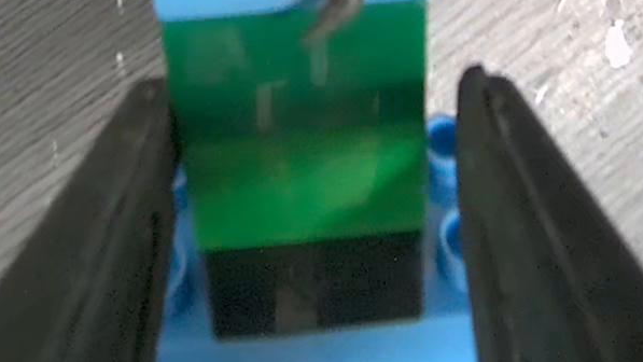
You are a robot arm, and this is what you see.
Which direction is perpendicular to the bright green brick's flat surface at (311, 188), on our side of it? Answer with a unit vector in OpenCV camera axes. [0.05, 0.74, -0.67]
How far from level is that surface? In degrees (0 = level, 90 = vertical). 27°
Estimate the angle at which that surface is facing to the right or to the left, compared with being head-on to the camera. Right by 3°
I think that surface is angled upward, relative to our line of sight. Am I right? Nope
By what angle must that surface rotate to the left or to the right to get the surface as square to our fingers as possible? Turn it left by 2°
